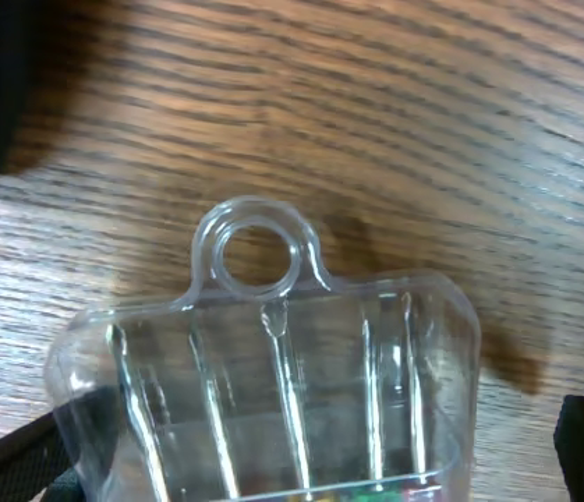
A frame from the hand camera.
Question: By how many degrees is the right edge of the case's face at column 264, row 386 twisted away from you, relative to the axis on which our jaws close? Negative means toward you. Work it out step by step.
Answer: Normal (right, down, forward): [-0.01, 0.16, -0.99]
Line between the fingertips: [0.99, 0.01, -0.11]
Result: 6

